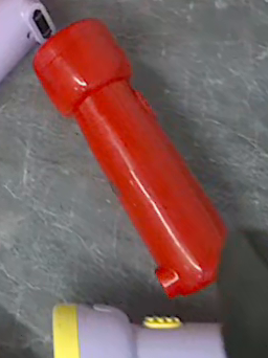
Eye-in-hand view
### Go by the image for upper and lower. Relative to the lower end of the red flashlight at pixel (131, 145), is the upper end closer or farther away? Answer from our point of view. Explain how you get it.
Ends: upper (59, 29); lower (214, 281)
Axis, lower to upper (right, down, forward): x=-0.52, y=-0.85, z=0.11
Result: Farther away.

